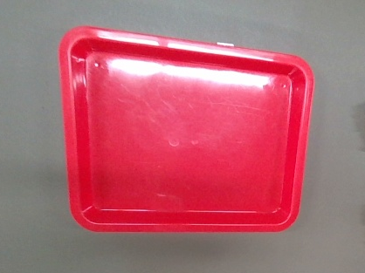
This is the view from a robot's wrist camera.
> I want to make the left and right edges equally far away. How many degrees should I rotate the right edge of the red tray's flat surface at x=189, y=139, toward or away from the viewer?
turn it 3 degrees toward the viewer
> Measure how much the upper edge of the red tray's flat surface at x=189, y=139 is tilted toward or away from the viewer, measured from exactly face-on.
5 degrees toward the viewer
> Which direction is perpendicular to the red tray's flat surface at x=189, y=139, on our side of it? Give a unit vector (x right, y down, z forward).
[0.03, 0.07, -1.00]
